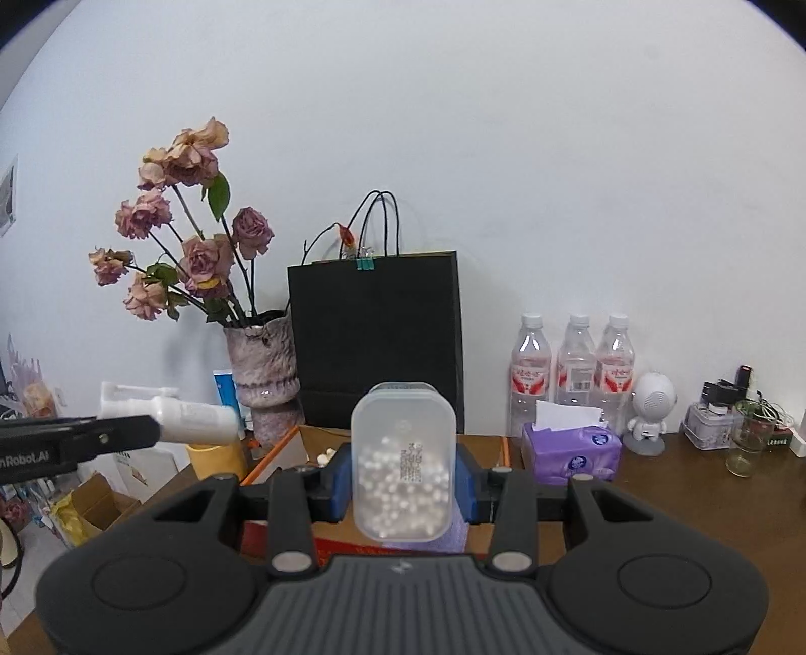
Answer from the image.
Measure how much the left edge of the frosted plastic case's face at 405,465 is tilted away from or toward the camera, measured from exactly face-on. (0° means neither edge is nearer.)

toward by 2°

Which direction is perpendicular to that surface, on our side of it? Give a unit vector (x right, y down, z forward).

[0.03, -0.17, -0.99]

